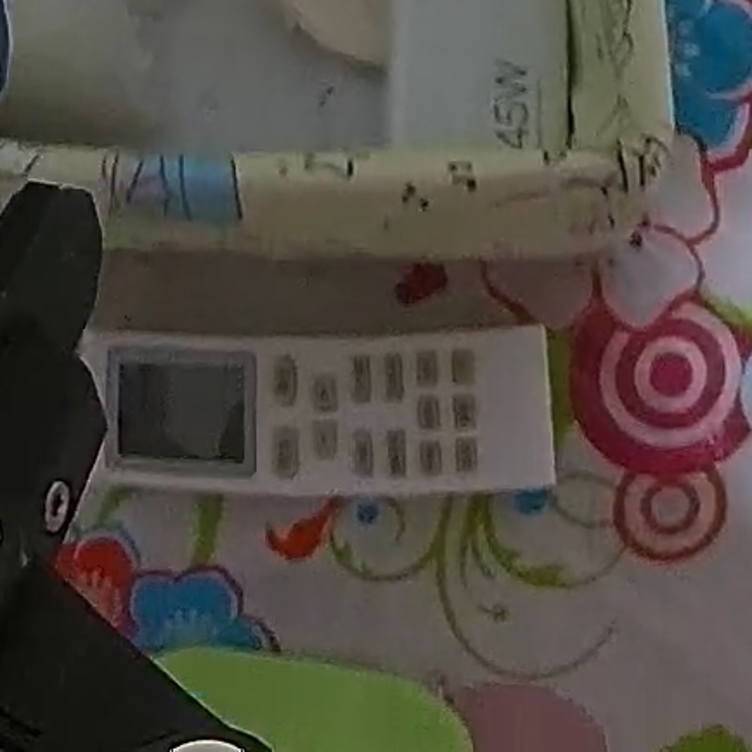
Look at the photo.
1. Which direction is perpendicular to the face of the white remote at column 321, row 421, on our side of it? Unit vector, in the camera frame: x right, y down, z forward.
[-0.13, -0.03, -0.99]
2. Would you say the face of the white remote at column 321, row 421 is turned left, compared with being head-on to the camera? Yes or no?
Yes
